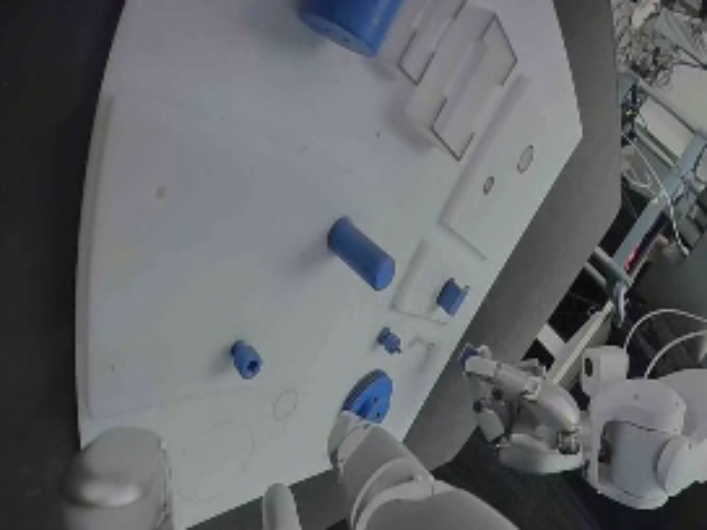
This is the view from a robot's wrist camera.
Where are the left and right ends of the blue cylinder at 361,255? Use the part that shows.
331,229 and 390,281
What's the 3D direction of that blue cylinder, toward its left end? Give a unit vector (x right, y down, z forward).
[-0.65, -0.48, 0.59]
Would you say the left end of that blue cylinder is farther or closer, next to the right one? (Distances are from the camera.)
farther
